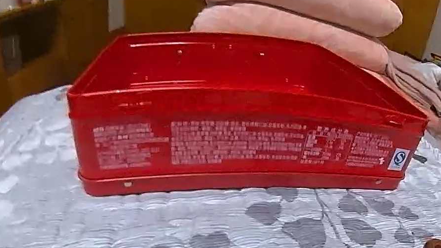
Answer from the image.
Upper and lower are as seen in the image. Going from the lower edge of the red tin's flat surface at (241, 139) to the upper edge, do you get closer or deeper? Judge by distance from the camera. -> closer
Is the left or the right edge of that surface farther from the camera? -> the right edge
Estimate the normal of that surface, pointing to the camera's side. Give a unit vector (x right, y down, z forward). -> [0.15, 0.42, -0.90]
